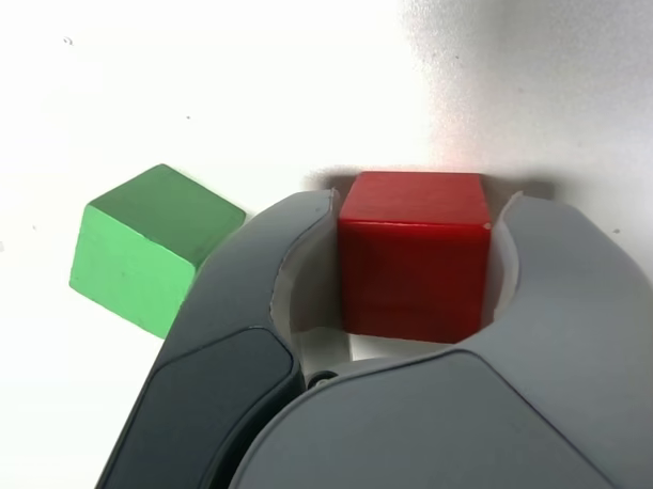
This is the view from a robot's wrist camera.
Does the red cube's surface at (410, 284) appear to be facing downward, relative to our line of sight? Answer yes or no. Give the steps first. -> Normal (right, down, forward): x=-0.24, y=0.47, z=-0.85
Result: Yes.
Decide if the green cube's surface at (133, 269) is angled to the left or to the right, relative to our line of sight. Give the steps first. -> Normal (right, down, forward): x=-0.21, y=0.46, z=-0.86
Result: Left.
